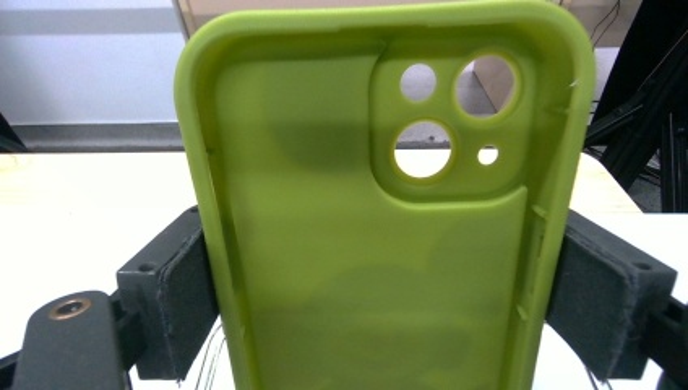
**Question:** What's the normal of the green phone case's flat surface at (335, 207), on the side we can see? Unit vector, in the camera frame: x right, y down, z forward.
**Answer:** [0.00, 0.30, -0.95]

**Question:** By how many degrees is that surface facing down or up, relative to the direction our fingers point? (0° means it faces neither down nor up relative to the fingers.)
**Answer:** up by 1 deg

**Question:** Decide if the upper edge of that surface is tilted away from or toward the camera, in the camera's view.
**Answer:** toward

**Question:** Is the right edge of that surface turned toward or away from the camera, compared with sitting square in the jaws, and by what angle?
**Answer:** toward by 1 deg

